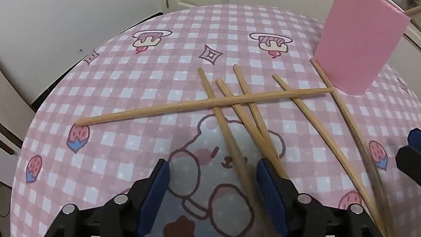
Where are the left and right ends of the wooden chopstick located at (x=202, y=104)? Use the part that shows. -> (x=75, y=122) and (x=329, y=90)
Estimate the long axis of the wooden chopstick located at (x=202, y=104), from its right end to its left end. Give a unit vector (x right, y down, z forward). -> (-0.99, 0.13, -0.06)
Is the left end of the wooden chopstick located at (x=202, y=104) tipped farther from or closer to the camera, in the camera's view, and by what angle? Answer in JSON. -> {"direction": "closer", "degrees": 2}
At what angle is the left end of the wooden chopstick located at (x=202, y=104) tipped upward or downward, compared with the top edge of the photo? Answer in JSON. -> {"direction": "down", "degrees": 7}
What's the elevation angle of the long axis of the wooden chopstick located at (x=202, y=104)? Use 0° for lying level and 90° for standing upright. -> 1°.
